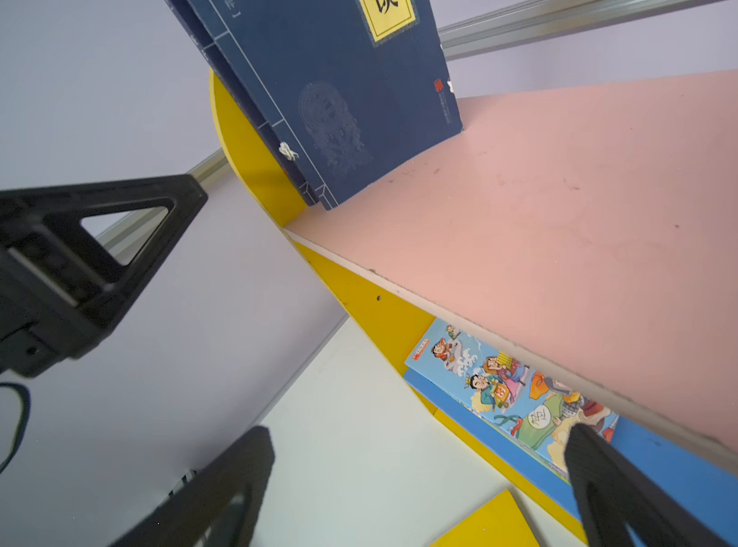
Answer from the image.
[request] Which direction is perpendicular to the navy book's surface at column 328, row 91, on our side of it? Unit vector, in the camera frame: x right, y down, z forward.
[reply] (0.08, 0.59, -0.80)
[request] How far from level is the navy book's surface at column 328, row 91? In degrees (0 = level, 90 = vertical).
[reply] 88 degrees
